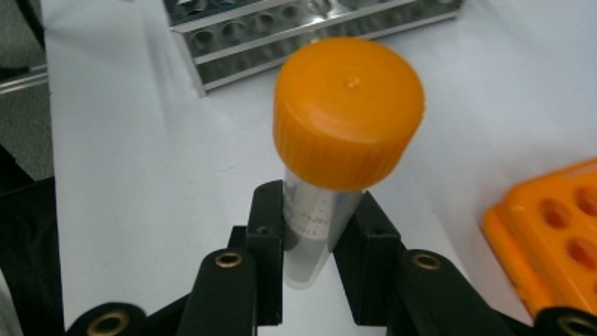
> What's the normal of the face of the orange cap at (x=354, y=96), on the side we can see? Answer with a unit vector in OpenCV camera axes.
[0.05, -0.45, -0.89]
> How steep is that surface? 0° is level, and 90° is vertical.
3 degrees
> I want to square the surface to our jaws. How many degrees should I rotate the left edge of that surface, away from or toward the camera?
turn it toward the camera by 1 degree
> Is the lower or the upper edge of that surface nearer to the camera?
the lower edge
